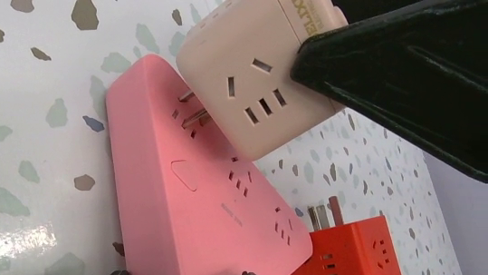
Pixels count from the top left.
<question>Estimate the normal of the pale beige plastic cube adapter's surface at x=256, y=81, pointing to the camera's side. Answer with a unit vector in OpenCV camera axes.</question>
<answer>[-0.05, 0.37, -0.93]</answer>
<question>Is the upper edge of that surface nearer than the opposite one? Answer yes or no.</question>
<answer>yes</answer>
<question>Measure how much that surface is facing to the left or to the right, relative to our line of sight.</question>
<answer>left by 1°</answer>
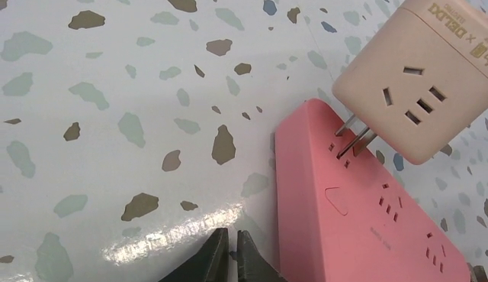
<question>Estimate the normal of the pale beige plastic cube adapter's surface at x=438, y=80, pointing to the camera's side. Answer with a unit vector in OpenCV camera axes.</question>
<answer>[-0.27, 0.18, -0.95]</answer>
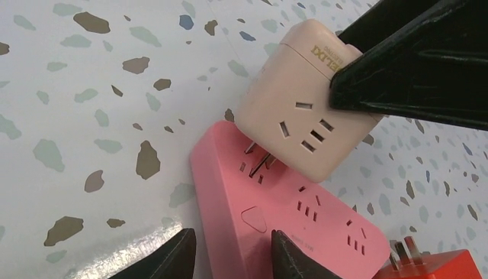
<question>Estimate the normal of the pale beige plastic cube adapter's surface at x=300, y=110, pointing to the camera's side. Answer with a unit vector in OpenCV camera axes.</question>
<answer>[-0.10, 0.29, -0.95]</answer>
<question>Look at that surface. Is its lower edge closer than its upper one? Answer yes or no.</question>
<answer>no</answer>
